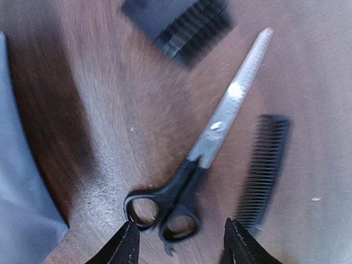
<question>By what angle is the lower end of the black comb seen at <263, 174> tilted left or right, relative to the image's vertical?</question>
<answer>Left by 16°.</answer>
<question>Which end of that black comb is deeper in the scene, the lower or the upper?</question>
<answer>Lower.</answer>
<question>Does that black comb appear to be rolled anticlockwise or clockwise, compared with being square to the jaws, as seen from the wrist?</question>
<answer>Clockwise.</answer>
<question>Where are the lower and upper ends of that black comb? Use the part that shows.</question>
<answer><243, 233> and <277, 115></answer>
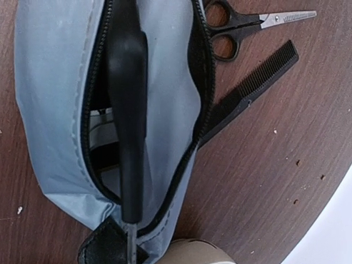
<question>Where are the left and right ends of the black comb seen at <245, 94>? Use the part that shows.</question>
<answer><194, 142> and <295, 45></answer>
